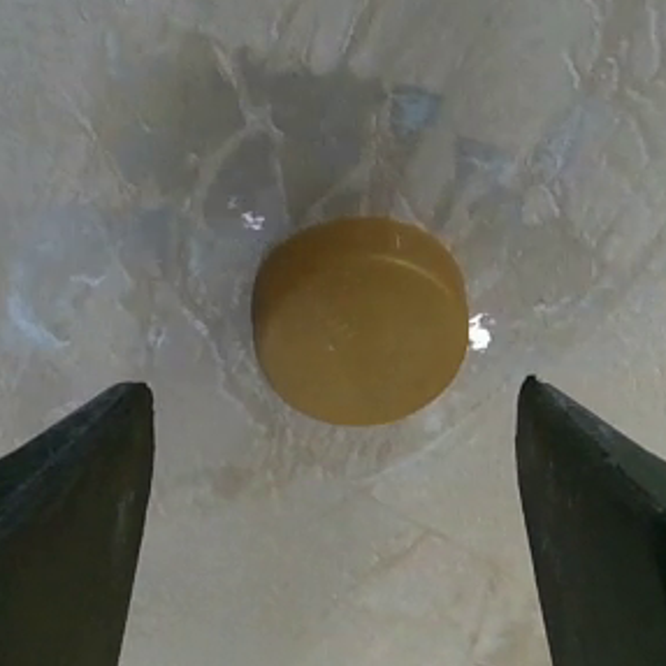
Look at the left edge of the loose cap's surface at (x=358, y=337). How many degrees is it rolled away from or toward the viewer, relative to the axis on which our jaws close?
4° toward the viewer
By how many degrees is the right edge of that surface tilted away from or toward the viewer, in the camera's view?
6° away from the viewer
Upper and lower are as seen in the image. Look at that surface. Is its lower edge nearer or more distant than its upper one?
more distant
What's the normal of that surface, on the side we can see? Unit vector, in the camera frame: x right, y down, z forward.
x=0.07, y=0.54, z=-0.84
